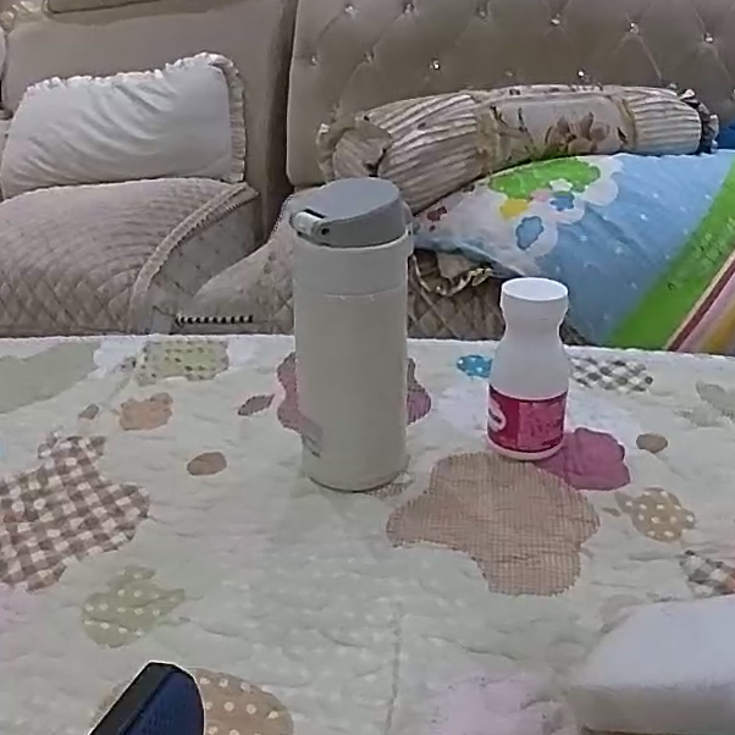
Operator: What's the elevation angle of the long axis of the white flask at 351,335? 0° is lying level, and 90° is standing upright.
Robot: 89°
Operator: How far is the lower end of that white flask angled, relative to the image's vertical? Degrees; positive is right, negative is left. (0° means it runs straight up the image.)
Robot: 1
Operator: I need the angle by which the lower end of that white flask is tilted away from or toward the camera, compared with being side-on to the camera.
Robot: away by 28°
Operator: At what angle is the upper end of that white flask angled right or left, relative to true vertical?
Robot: 0°
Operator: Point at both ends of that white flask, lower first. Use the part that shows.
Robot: 357,492 and 349,178
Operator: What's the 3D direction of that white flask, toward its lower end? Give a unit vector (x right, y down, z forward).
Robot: x=0.02, y=0.87, z=0.48
